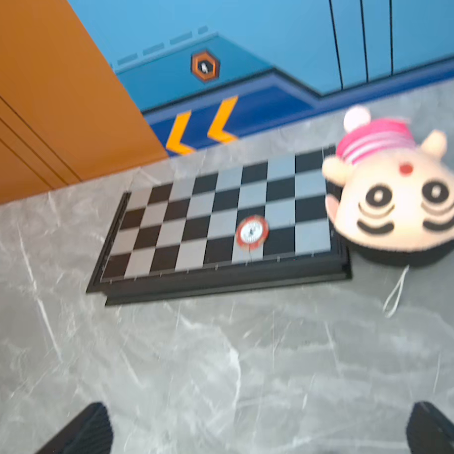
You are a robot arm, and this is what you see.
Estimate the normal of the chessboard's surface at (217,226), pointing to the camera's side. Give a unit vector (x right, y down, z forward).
[-0.39, -0.58, -0.72]

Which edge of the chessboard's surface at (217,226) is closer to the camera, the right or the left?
right

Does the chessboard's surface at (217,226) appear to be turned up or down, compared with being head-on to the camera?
up

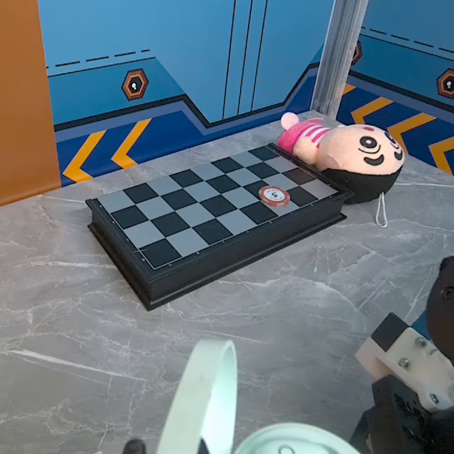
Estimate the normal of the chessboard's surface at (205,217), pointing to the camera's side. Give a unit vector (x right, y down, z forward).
[0.12, -0.79, -0.60]

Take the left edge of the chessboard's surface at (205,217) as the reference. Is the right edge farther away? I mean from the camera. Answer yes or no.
yes

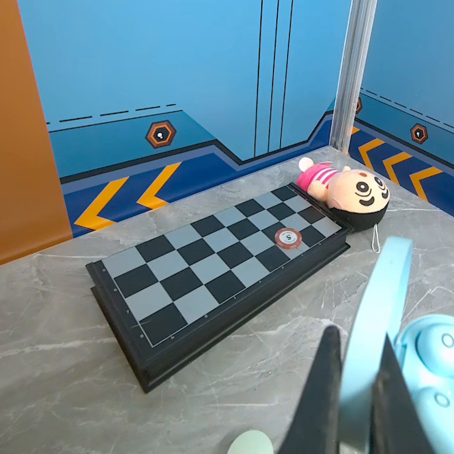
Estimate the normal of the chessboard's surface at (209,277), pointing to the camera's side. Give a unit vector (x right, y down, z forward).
[-0.01, -0.77, -0.64]

